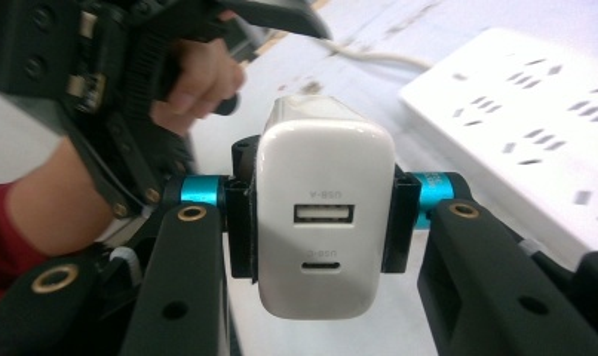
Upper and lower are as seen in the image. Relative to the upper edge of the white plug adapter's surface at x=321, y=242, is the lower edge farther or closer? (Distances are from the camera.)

farther

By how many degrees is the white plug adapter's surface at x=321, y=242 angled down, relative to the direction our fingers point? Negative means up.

1

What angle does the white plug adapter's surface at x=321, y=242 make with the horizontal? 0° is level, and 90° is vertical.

65°

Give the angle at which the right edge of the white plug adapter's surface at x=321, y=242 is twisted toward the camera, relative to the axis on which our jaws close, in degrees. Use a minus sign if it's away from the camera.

1

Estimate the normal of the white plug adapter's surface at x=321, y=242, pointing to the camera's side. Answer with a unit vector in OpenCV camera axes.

[0.03, 0.32, -0.95]

